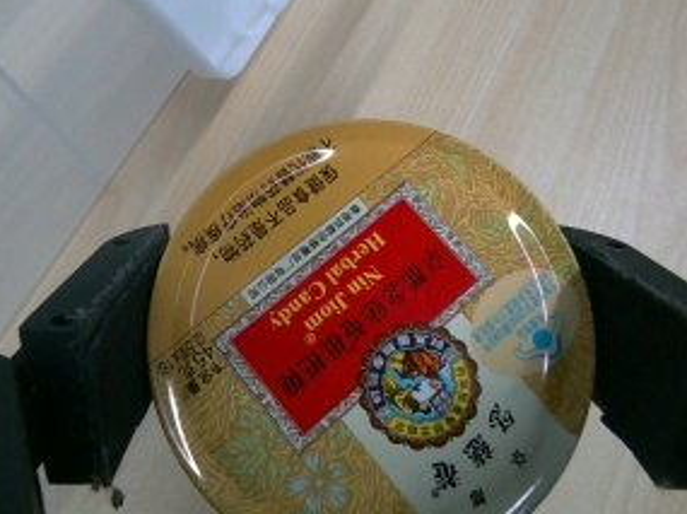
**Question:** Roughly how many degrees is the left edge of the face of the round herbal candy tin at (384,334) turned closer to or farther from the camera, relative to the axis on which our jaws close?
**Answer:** Farther from the camera by 1 degree

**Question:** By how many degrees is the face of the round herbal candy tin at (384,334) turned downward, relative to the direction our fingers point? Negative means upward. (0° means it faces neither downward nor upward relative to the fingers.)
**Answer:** -29

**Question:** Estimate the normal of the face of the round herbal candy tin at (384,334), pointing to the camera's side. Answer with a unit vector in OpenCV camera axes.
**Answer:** x=0.04, y=-0.14, z=-0.99

